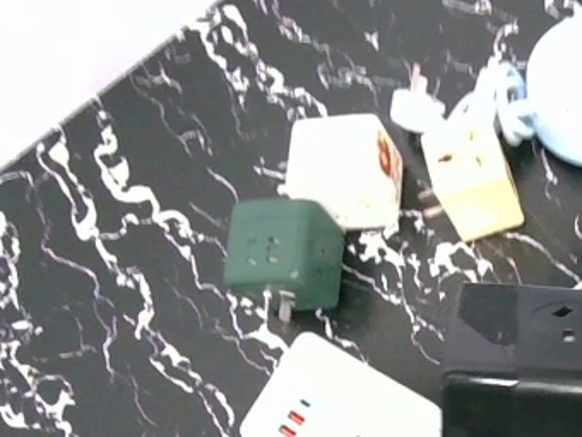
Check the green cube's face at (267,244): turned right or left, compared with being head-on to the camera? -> left
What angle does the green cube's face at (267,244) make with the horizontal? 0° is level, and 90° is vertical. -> 1 degree
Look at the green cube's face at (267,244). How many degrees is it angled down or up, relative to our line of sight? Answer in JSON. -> {"direction": "up", "degrees": 27}
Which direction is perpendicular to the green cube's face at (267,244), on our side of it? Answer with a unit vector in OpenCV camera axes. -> x=-0.45, y=-0.43, z=-0.78
